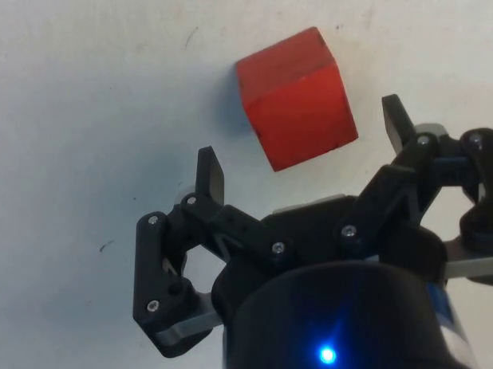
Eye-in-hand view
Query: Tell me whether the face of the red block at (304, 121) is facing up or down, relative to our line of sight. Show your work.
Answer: Normal (right, down, forward): (0.09, 0.60, -0.80)
Result: Down.
